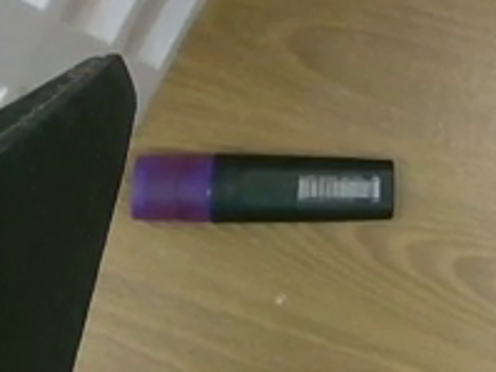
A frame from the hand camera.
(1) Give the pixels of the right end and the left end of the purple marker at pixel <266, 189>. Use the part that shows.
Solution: <395, 190> and <132, 188>
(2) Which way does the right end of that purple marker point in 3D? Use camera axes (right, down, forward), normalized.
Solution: (0.99, 0.03, -0.12)
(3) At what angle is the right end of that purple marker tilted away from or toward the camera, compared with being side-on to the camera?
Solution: Toward by 6 deg
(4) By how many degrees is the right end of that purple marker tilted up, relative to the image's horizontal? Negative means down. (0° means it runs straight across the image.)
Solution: -1
